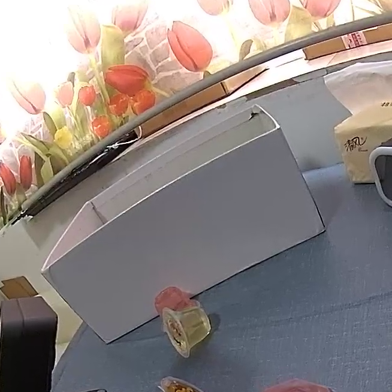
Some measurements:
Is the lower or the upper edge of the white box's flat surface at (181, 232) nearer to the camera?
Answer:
upper
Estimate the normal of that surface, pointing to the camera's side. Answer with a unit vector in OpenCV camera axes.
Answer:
[-0.02, 0.33, -0.94]
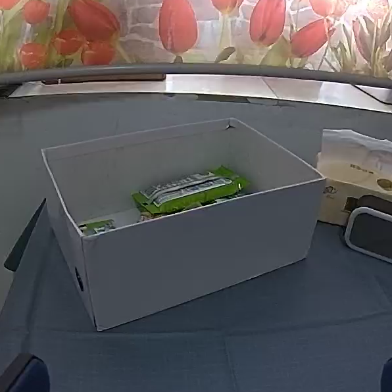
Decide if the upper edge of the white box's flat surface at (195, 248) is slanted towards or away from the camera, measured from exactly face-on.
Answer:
towards
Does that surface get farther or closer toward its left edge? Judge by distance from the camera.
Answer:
closer
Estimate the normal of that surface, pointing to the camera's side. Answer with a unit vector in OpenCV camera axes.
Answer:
[0.48, 0.46, -0.74]
